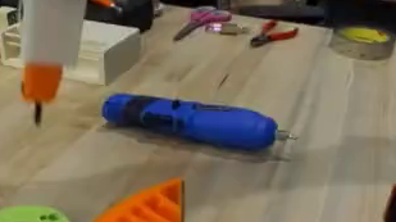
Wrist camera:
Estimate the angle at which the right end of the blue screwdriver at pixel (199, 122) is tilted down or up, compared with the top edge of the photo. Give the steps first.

Ends: right (296, 139); left (103, 104)
Result: 10 degrees down

